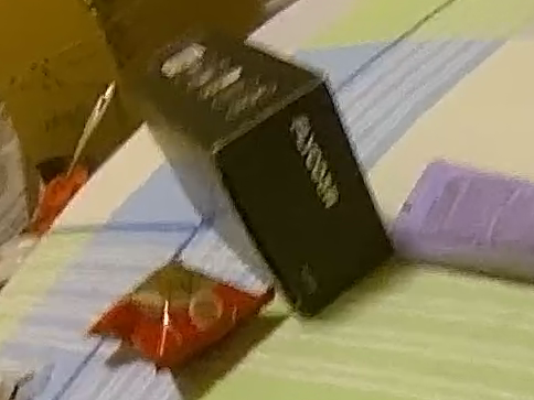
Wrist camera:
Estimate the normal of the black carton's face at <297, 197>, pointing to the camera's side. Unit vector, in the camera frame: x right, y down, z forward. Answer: (0.42, 0.29, -0.86)
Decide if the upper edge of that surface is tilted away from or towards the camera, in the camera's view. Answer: towards
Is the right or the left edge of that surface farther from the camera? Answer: right
